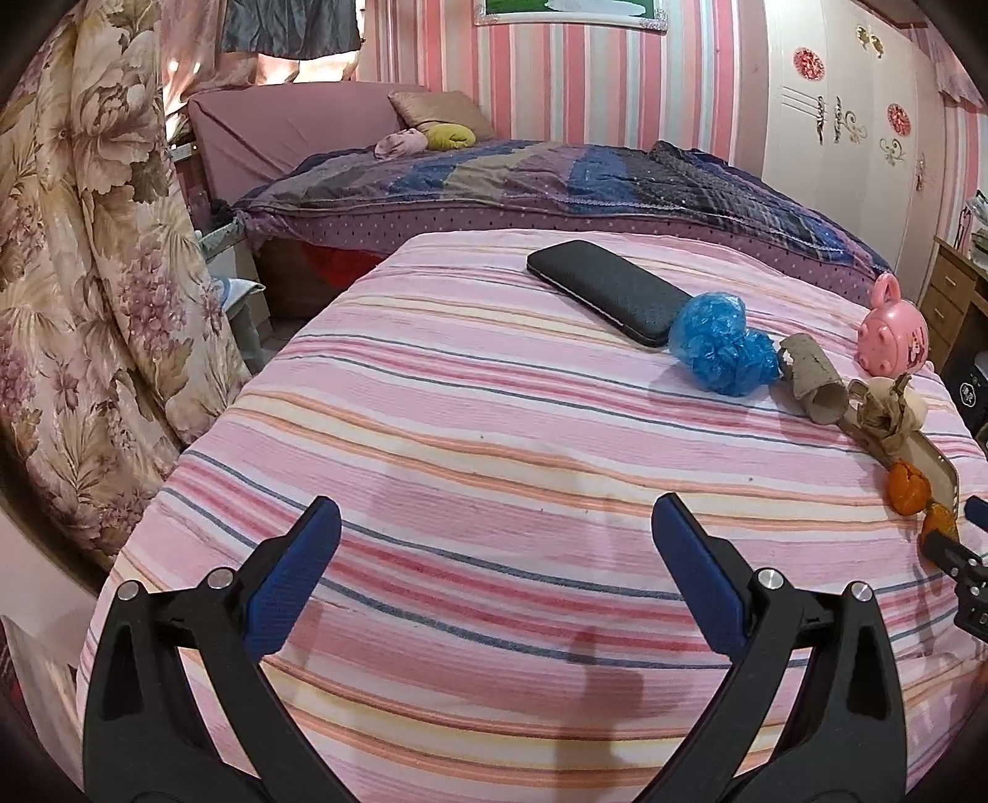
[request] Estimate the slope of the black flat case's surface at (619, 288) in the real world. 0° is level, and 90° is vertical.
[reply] 7°
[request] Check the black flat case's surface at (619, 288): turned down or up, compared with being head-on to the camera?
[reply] up
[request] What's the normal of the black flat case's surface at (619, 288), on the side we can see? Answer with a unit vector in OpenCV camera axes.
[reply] (-0.06, -0.65, -0.76)
